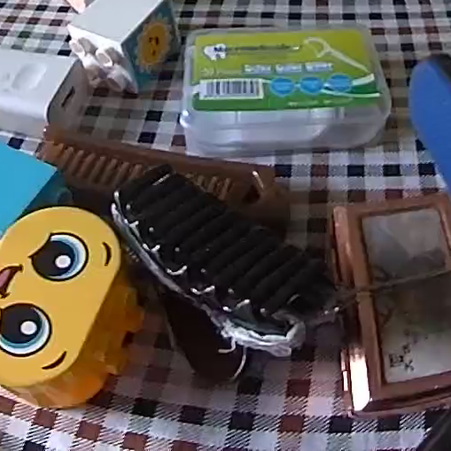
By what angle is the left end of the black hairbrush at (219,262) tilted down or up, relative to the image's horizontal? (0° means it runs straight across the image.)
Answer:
36° up
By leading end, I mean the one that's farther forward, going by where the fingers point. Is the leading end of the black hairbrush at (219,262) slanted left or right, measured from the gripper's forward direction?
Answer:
Left
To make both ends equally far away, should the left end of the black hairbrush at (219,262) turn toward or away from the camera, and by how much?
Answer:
Turn it 31° toward the camera
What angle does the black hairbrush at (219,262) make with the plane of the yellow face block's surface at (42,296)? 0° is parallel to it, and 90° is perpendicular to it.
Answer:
9°
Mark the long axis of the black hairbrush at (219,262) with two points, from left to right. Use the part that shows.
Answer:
(121,185) and (322,331)
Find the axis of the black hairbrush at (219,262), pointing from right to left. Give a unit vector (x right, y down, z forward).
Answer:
x=-0.69, y=-0.51, z=0.51
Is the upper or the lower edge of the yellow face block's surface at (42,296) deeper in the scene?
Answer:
The upper edge
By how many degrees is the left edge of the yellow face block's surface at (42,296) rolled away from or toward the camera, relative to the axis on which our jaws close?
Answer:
7° away from the camera
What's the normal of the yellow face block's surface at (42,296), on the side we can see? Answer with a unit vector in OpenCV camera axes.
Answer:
x=-0.05, y=-0.49, z=-0.87
